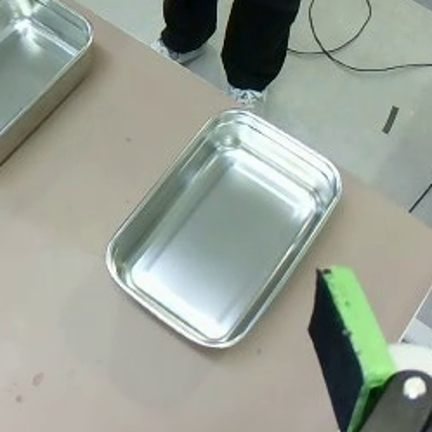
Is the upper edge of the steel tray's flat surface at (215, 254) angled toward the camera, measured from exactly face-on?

No

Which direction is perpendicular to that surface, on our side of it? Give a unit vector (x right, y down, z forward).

x=0.09, y=-0.33, z=-0.94

